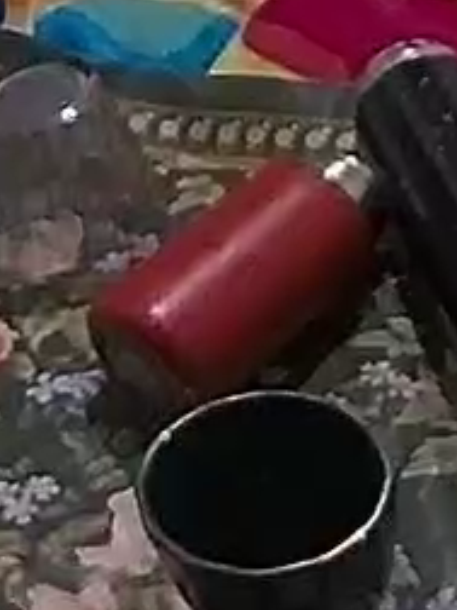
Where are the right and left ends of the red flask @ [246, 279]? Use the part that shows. [373, 173] and [116, 381]
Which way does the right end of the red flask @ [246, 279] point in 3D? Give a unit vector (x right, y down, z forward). x=0.68, y=-0.58, z=0.45
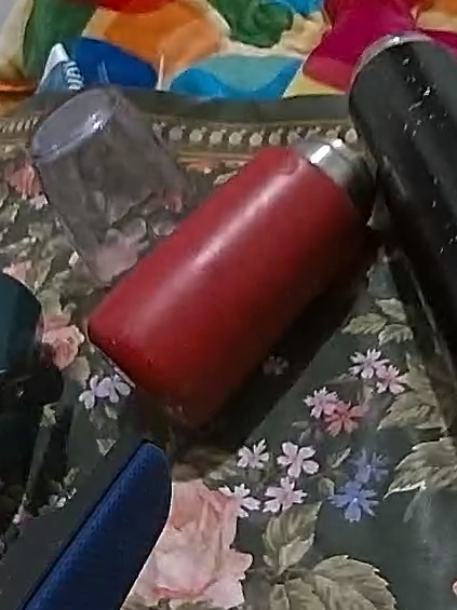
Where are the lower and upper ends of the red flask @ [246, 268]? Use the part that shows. [139, 388] and [359, 151]
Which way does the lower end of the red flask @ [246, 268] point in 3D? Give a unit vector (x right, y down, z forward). x=-0.66, y=0.72, z=-0.21
